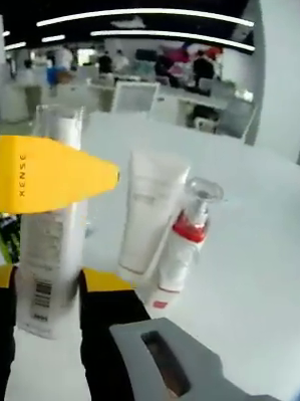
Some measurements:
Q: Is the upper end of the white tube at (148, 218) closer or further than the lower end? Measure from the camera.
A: closer
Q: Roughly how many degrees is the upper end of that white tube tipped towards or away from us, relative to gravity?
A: 4 degrees away
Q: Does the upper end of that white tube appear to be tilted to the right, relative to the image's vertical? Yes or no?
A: yes
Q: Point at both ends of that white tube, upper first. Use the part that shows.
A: (161, 153) and (129, 281)
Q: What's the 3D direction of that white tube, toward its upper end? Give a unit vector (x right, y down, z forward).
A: (0.18, -0.85, -0.49)
